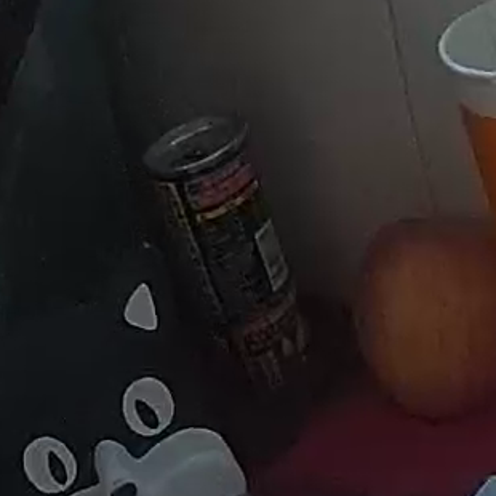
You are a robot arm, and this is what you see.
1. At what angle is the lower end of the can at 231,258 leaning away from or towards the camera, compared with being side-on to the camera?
22 degrees away
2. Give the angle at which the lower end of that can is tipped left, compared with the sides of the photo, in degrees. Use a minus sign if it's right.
-21
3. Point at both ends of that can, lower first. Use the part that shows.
286,390 and 185,122
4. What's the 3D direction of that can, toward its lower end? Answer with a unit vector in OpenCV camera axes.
[0.35, 0.86, 0.37]
